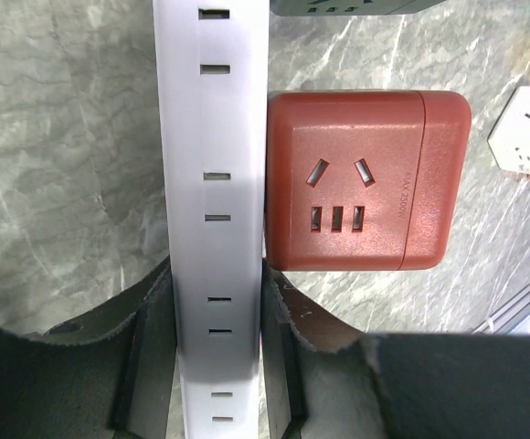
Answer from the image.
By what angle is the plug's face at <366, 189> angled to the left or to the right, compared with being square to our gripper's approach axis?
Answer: 1 deg to the right
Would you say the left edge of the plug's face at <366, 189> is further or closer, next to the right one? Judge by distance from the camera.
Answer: Closer
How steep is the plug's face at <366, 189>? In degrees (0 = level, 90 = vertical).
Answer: 32 deg
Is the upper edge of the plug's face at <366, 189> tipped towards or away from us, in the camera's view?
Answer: Towards us
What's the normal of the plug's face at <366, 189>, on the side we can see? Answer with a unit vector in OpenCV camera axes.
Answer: (0.08, 0.34, -0.94)
